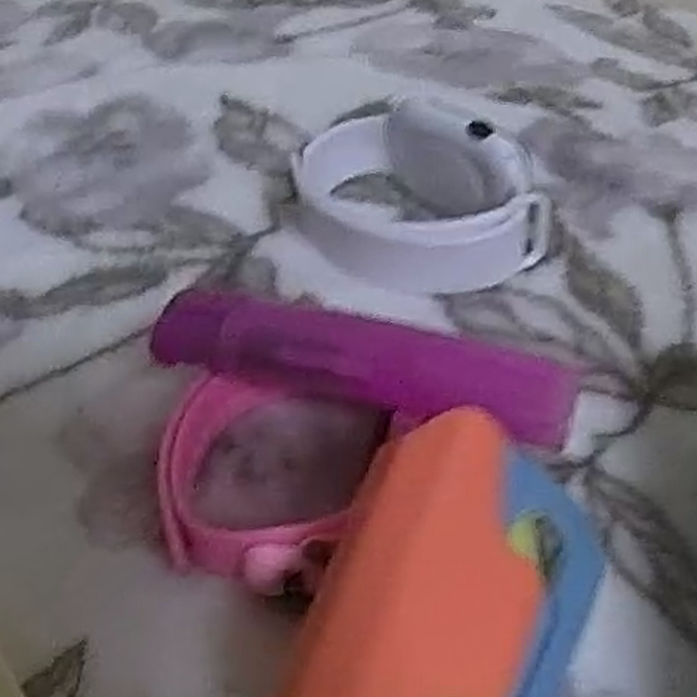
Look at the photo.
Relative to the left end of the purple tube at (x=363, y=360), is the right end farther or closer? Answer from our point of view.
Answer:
closer
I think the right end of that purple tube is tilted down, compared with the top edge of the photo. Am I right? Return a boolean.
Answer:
true
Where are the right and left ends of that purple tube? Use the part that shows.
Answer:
(x=572, y=410) and (x=151, y=327)
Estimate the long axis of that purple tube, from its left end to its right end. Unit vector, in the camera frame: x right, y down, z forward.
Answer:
x=0.95, y=0.17, z=-0.26
